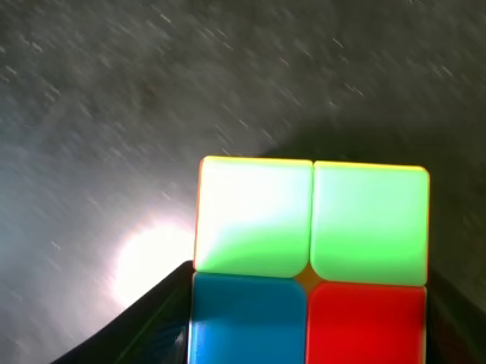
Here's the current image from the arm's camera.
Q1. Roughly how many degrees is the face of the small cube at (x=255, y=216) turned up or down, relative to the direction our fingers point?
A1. 35 degrees up

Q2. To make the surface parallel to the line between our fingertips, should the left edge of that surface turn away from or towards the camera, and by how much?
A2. turn it 1 degree towards the camera

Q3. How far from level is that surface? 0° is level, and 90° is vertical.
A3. 4 degrees

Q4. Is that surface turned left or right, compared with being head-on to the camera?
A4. left

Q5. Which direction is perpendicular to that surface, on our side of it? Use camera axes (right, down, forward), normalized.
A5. x=-0.19, y=-0.05, z=-0.98

